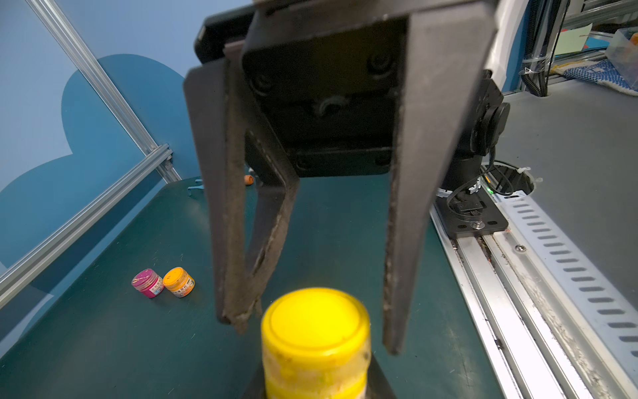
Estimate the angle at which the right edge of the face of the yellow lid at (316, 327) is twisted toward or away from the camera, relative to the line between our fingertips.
toward the camera by 5°
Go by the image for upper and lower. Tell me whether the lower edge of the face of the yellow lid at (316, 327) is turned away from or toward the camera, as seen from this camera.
toward the camera
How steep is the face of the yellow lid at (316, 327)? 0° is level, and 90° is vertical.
17°
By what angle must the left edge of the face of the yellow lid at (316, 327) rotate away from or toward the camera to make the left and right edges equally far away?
turn it toward the camera by 6°
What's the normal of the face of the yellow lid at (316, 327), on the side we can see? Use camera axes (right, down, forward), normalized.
[-0.08, -0.92, -0.37]
